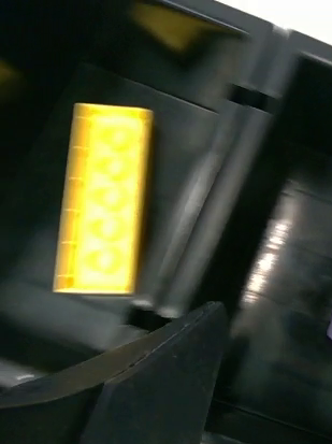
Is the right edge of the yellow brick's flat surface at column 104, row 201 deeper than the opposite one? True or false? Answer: false
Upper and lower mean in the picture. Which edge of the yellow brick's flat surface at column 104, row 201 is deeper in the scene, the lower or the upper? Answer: upper
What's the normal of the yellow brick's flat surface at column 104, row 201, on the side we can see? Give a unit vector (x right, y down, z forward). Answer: (-0.22, -0.24, -0.95)
